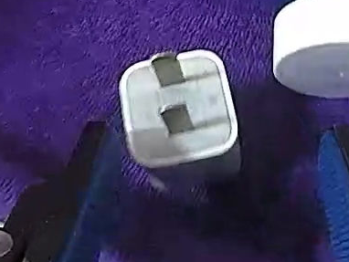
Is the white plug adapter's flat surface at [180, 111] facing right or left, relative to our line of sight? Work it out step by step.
Normal (right, down, forward): x=-0.15, y=-0.30, z=-0.94
Result: Left.

